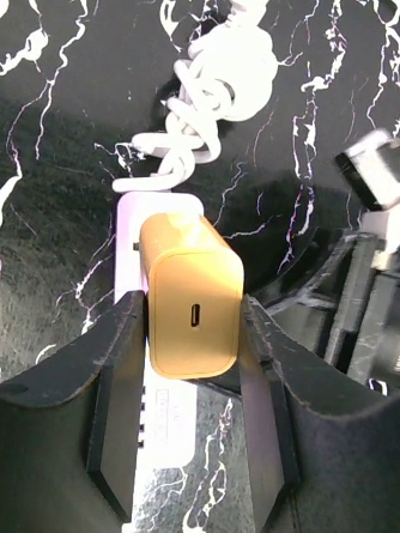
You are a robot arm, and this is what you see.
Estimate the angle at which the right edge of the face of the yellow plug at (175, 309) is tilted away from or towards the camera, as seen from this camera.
away by 8 degrees
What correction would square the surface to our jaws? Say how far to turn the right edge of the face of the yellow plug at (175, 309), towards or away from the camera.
turn it towards the camera by 10 degrees
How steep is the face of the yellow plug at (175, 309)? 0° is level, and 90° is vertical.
17 degrees
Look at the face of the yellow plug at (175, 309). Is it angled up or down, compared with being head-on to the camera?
down
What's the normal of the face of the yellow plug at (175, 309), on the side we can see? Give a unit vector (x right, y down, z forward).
[0.17, 0.28, -0.95]
